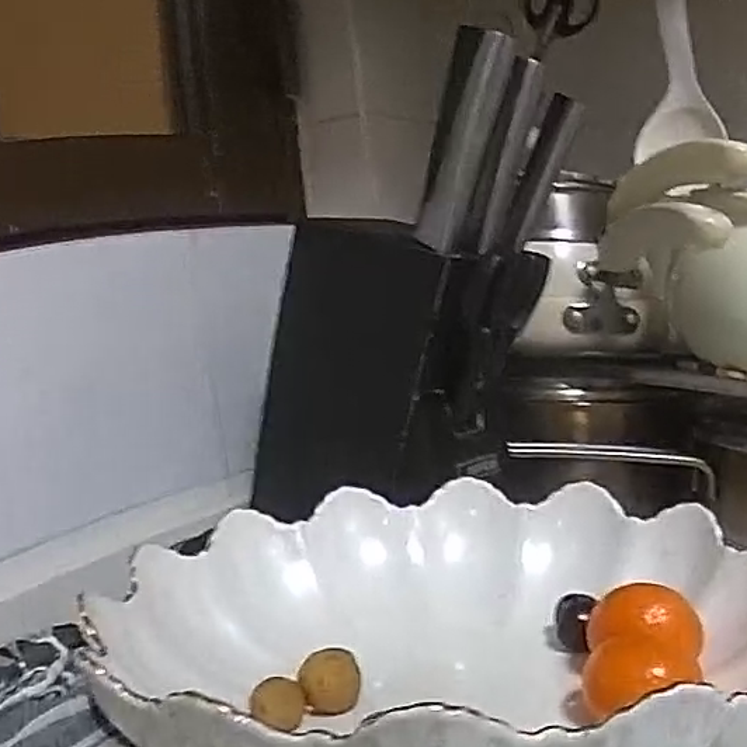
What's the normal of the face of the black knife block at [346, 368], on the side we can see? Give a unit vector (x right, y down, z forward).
[-0.63, 0.08, -0.77]
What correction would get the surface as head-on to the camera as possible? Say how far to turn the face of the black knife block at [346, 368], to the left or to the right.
Turn it 41° to the right
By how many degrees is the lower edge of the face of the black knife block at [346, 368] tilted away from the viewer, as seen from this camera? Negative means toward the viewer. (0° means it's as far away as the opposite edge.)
7
